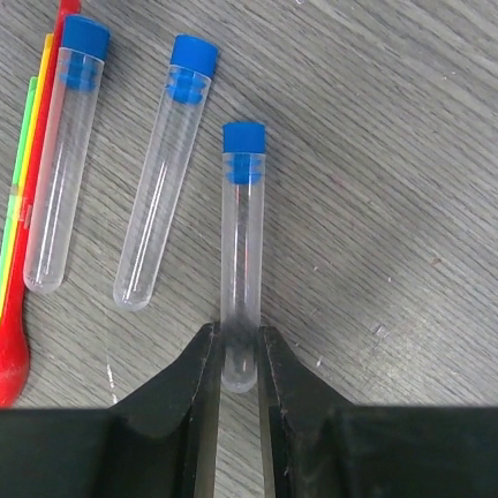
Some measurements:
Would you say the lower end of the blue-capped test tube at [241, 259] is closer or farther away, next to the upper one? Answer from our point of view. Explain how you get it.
Ends: lower [238, 392]; upper [244, 122]
Axis, upper to lower (right, down, forward): (-0.03, 0.98, 0.18)
Result: Farther away.
